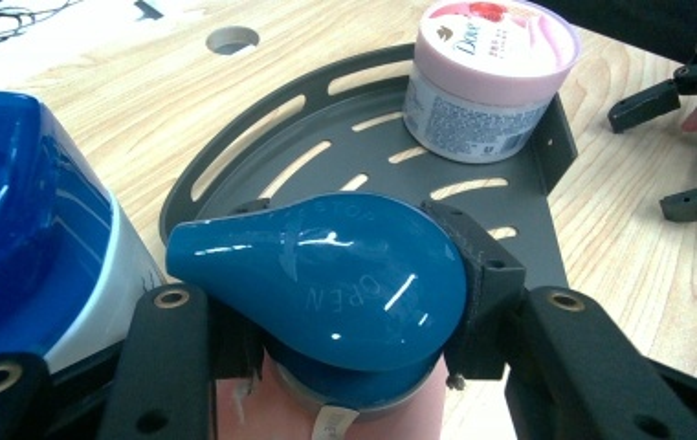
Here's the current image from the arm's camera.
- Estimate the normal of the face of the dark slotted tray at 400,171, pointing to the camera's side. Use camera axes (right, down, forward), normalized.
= x=0.08, y=-0.57, z=-0.82
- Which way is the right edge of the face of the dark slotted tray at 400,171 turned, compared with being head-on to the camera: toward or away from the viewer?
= Away from the viewer
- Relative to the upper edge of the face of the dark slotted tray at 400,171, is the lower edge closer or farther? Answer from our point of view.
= Closer
